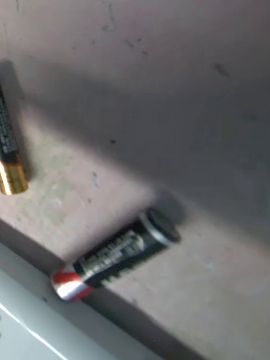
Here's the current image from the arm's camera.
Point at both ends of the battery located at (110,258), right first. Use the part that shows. (169,220) and (56,292)
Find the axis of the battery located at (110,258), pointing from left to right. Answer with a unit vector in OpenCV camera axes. (0.71, -0.64, -0.30)
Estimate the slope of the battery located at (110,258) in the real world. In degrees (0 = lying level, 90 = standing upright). 1°.
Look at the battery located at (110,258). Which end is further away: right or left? Left.
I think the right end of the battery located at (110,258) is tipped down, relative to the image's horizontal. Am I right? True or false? False.
